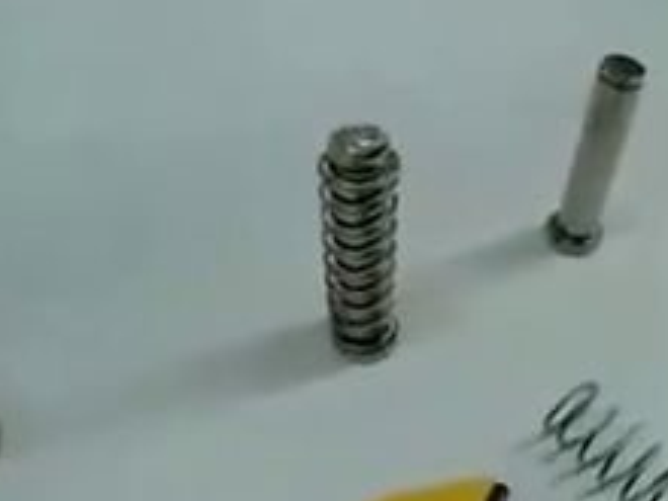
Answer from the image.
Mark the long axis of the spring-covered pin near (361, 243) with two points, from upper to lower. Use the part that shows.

(363, 126) and (364, 359)

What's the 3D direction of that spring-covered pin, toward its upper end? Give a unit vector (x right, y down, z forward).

[-0.03, -0.70, -0.71]

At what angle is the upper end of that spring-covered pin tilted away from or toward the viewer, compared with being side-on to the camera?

toward the viewer by 47°

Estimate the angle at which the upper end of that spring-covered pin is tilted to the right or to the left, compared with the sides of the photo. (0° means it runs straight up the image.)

0°

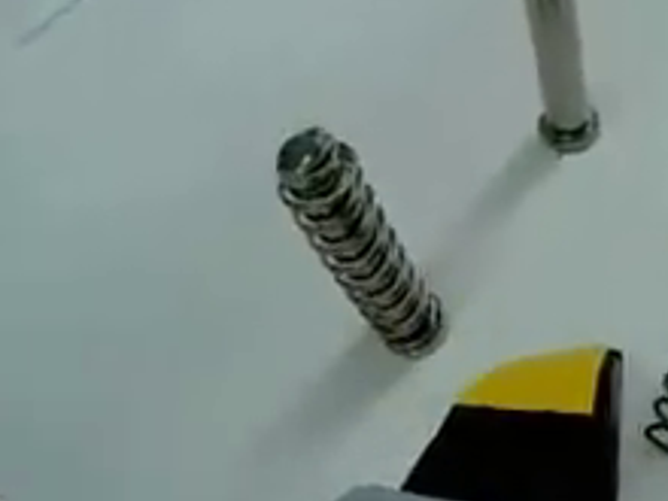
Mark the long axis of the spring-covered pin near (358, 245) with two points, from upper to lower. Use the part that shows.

(296, 134) and (429, 350)

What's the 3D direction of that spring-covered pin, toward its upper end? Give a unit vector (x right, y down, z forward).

[-0.39, -0.57, -0.73]

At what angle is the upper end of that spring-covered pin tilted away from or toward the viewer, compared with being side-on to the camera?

toward the viewer by 50°

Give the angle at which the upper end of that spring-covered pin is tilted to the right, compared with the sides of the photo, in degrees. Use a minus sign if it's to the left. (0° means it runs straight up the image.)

-31

